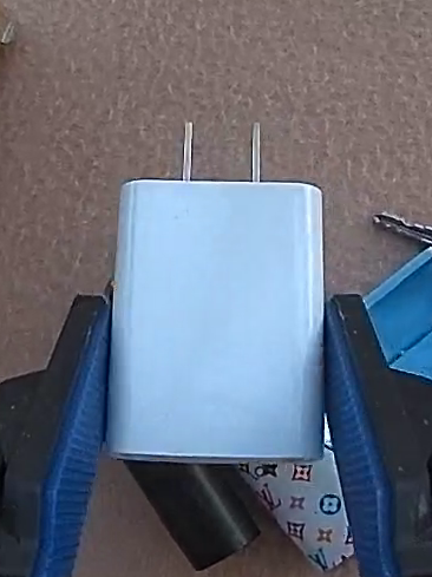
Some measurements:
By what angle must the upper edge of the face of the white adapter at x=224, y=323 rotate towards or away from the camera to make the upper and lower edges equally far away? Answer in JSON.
{"turn": "towards", "degrees": 8}
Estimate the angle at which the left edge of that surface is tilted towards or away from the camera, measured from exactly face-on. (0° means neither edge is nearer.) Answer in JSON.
{"direction": "none", "degrees": 0}
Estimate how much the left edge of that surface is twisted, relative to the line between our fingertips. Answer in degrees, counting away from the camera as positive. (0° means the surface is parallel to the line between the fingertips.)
1
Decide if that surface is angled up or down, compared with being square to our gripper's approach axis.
Up
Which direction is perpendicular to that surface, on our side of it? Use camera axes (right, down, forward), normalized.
[-0.01, -0.18, -0.98]
